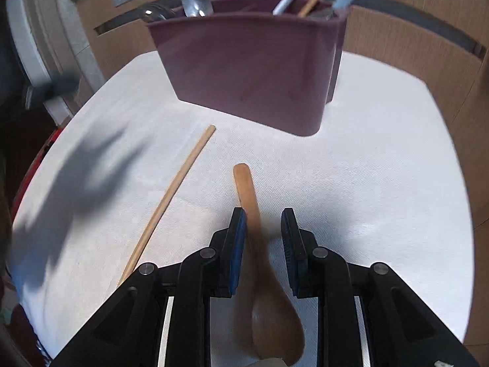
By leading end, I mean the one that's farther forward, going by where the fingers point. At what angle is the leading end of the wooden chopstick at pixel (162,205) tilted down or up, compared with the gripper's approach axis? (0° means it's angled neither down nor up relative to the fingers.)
up by 41°
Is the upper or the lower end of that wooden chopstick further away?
the upper end
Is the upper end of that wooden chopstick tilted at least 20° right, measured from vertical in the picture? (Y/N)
Y
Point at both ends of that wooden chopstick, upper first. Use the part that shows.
(214,125) and (121,288)
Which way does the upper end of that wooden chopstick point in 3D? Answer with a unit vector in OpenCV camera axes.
x=0.40, y=-0.82, z=0.41
